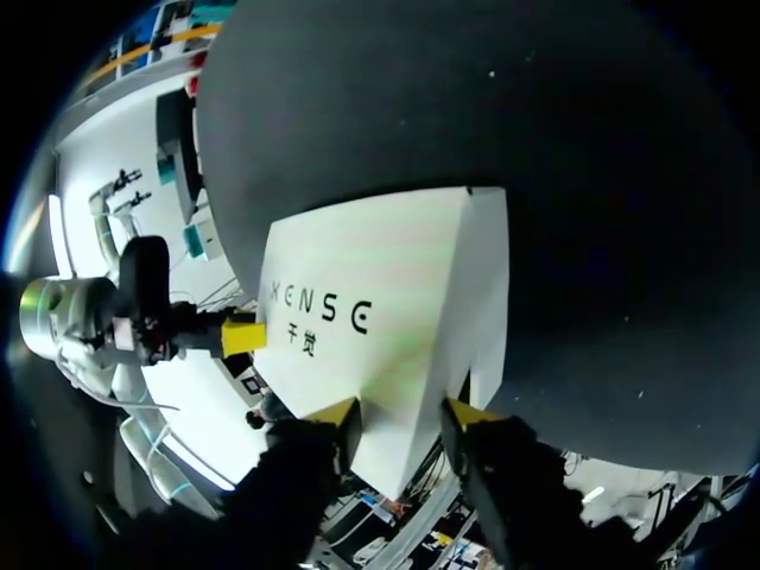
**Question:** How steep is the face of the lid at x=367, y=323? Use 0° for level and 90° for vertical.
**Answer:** 32 deg

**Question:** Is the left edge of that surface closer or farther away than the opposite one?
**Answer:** farther away

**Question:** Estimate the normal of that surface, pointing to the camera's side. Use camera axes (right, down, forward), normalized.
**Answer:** [-0.69, -0.10, -0.72]

